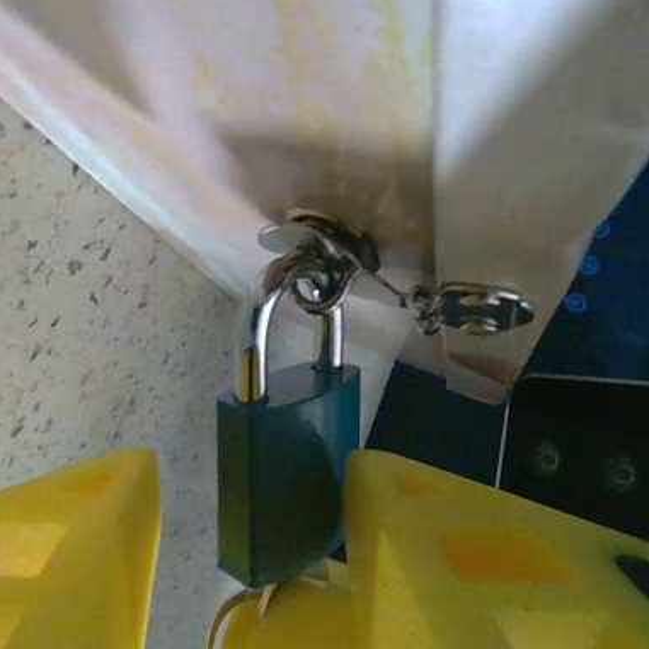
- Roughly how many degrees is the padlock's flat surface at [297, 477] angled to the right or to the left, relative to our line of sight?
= 39° right
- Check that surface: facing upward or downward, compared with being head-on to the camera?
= down
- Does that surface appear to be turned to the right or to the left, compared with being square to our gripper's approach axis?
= right
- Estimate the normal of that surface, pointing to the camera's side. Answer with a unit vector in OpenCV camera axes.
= (0.63, 0.15, -0.76)
